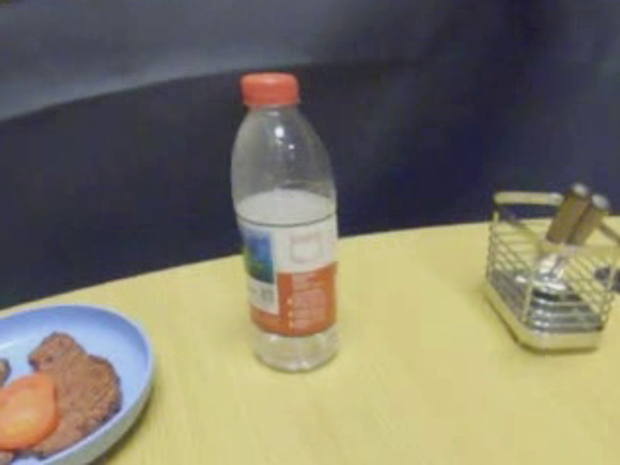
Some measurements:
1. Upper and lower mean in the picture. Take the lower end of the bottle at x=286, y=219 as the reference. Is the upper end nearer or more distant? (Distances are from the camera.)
Nearer
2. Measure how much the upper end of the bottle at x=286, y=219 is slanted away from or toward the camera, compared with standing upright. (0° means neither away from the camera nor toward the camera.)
Away from the camera by 5 degrees
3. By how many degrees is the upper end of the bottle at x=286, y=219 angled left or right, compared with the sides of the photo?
Left by 7 degrees
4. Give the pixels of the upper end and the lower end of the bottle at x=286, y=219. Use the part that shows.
x=262, y=73 and x=299, y=371
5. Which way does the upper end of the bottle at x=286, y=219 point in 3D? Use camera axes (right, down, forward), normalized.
(-0.05, -0.95, -0.31)
